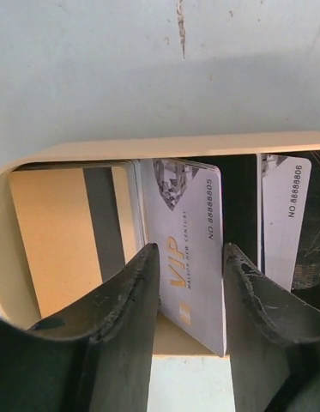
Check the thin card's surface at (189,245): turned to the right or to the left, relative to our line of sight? Left
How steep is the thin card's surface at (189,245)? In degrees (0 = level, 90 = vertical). 36 deg
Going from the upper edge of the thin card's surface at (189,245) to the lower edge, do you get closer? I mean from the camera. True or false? False
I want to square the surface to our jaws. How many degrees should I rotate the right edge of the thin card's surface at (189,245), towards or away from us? Turn it 41 deg away from us
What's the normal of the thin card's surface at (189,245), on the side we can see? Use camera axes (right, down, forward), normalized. (-0.71, 0.28, -0.64)
